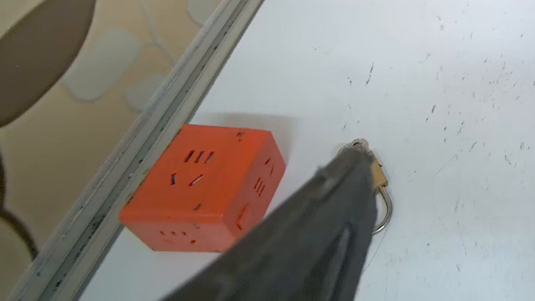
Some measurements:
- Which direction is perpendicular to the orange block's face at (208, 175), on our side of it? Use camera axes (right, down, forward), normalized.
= x=-0.26, y=-0.49, z=-0.83
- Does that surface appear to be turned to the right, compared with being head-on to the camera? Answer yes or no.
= No.
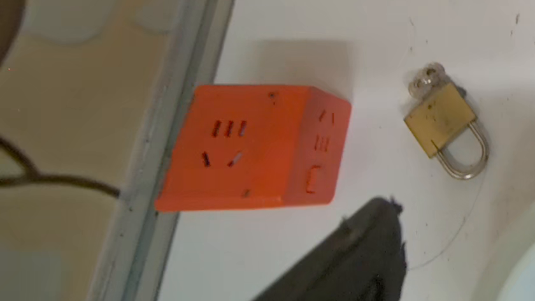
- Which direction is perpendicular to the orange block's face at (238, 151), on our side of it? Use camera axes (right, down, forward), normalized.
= x=-0.48, y=-0.14, z=-0.87
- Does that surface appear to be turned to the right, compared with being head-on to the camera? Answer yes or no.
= No.
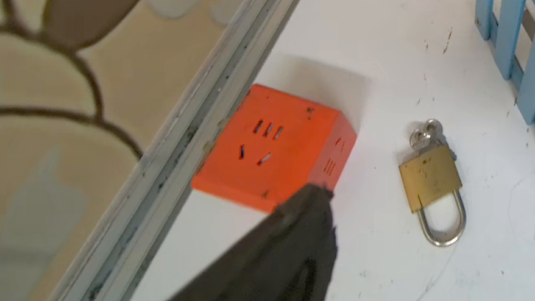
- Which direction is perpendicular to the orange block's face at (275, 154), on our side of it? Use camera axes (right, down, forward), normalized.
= x=-0.31, y=-0.27, z=-0.91
